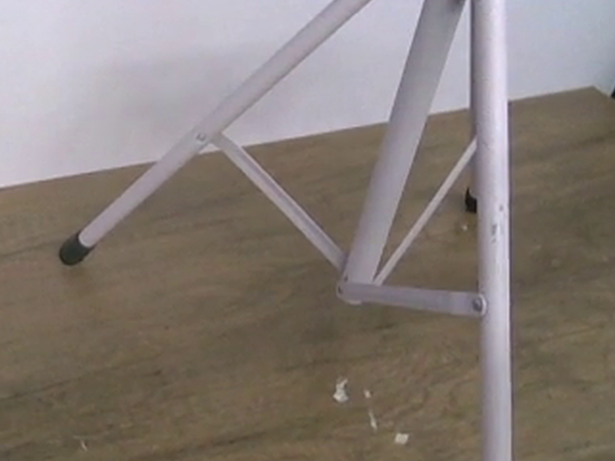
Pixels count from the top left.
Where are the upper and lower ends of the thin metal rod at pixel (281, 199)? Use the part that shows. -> (218, 135) and (345, 264)
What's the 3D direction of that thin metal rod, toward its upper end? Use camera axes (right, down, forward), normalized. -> (-0.64, -0.67, -0.37)
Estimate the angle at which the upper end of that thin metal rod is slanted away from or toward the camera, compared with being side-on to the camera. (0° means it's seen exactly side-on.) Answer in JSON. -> {"direction": "toward", "degrees": 19}
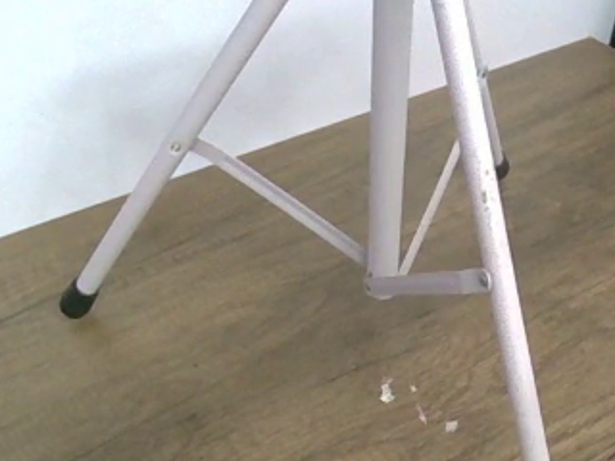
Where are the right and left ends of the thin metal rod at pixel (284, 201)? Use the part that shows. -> (367, 259) and (196, 140)
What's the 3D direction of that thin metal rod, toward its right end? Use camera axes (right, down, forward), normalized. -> (0.79, 0.53, 0.29)
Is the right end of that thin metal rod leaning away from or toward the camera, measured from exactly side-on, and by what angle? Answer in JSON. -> {"direction": "away", "degrees": 15}
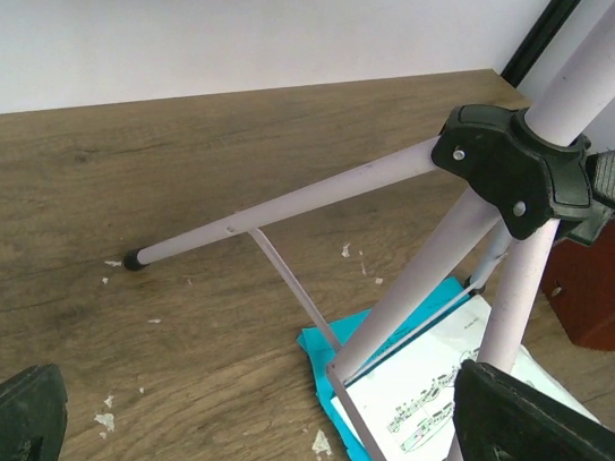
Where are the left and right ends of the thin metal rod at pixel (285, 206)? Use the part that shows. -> (137, 259) and (440, 151)
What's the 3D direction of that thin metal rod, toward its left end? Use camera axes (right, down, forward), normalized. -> (-0.75, 0.22, 0.62)
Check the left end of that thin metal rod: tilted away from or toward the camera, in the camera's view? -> Away.
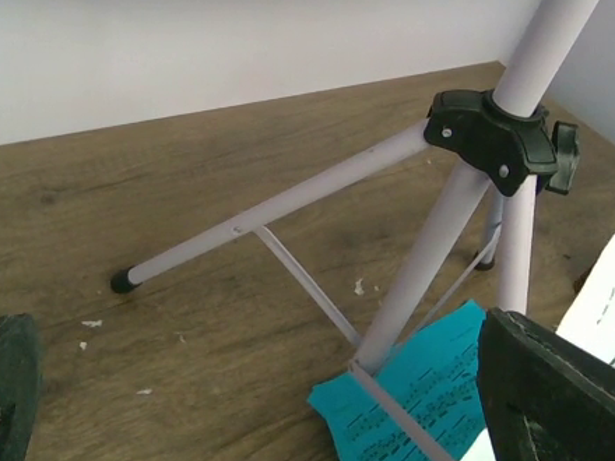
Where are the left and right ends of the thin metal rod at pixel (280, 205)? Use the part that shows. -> (128, 279) and (431, 132)
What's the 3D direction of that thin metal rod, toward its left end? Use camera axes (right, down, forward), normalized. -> (-0.72, 0.31, 0.62)
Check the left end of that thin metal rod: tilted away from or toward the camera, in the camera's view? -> Away.
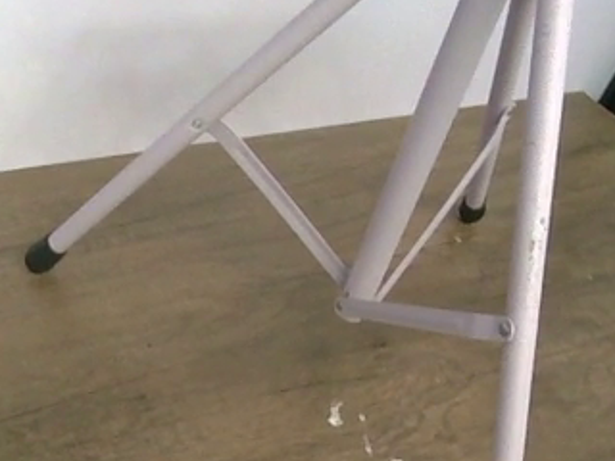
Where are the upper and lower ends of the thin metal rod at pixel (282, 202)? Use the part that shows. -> (216, 123) and (346, 278)
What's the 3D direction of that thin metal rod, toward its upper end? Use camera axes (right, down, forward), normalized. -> (-0.59, -0.70, -0.40)
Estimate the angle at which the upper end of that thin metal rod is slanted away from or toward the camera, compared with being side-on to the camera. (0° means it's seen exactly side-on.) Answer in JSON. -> {"direction": "toward", "degrees": 21}
